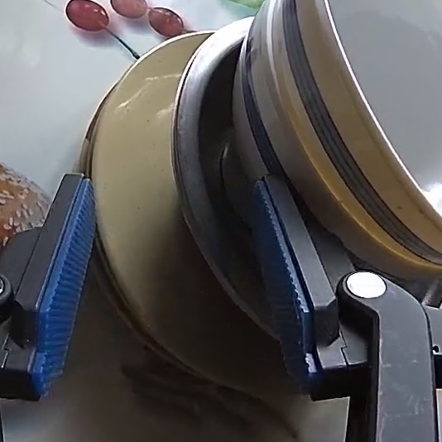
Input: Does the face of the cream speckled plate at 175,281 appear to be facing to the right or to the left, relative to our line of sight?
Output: Right
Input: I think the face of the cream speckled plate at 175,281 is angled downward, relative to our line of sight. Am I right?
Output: No
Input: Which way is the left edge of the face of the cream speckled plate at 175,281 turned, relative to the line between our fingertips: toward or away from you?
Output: Toward
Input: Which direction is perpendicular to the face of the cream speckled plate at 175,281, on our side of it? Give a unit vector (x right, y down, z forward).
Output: x=0.57, y=-0.30, z=-0.77
